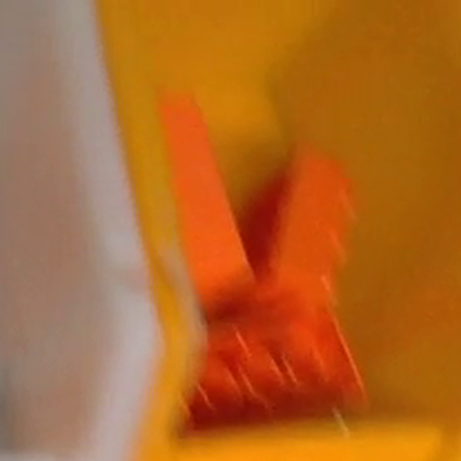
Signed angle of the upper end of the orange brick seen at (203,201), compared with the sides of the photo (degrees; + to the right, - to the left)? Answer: -14
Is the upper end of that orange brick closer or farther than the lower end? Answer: farther
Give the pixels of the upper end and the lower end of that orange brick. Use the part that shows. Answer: (177,93) and (228,304)
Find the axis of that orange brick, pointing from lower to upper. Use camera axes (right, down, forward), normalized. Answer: (-0.27, -0.90, 0.35)
